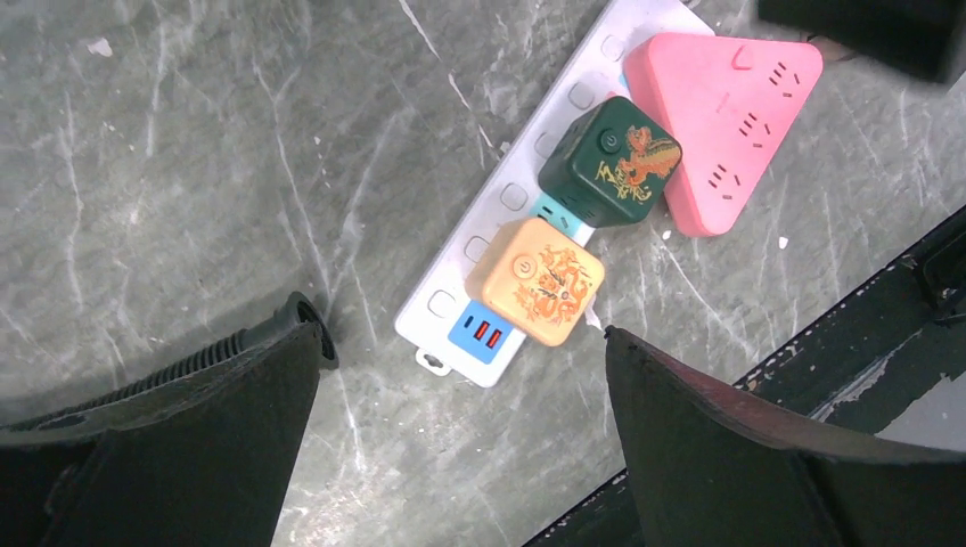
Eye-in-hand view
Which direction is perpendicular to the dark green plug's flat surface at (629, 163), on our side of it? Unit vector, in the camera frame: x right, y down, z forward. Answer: (0.21, 0.00, -0.98)
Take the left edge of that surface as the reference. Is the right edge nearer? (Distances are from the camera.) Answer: no
